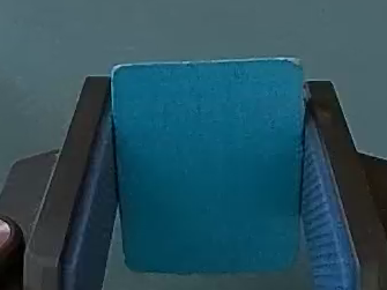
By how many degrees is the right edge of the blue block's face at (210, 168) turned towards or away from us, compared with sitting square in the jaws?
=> 1 degree towards
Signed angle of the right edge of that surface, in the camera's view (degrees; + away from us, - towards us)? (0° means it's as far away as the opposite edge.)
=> 0
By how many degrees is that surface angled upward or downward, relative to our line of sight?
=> 26 degrees down
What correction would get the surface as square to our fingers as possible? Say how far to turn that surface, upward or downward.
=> turn it 9 degrees down
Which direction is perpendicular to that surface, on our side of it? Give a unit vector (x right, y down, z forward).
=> (-0.03, 0.41, -0.91)
